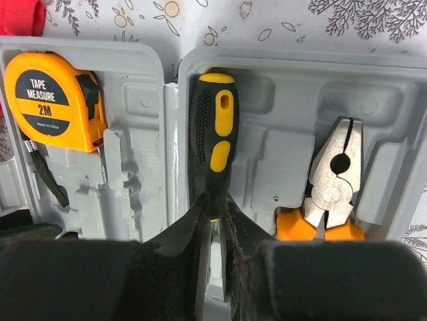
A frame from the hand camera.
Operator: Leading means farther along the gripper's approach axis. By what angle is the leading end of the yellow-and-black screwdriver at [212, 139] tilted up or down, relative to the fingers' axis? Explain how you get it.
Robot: Ends: upper [216, 72]; lower [209, 203]
Axis, lower to upper (right, down, forward): (0.05, -0.92, -0.40)
Fingers: (0.01, -0.76, 0.65)
Result: Up by 64 degrees
